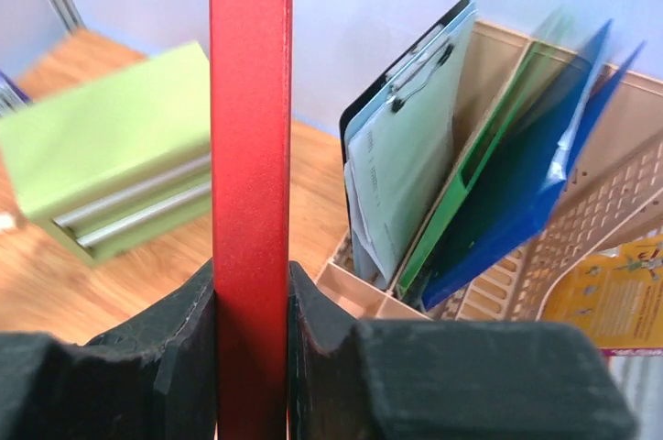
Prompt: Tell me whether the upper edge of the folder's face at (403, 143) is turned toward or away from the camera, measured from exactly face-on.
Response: Toward the camera.

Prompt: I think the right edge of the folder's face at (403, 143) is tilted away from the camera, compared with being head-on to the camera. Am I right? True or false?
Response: True.

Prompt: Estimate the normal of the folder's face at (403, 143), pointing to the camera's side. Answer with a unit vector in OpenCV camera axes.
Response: [0.76, 0.40, -0.51]

